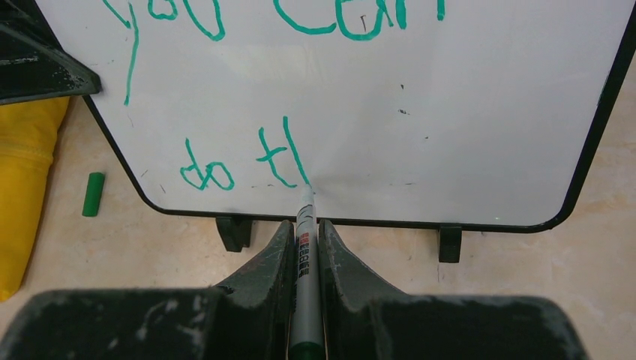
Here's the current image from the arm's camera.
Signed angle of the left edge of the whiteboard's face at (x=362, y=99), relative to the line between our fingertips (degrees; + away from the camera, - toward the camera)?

14

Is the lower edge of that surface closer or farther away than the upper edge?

farther away

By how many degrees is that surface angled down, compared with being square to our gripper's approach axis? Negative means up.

-13

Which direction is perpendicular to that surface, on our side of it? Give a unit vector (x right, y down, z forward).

x=-0.24, y=0.57, z=-0.78

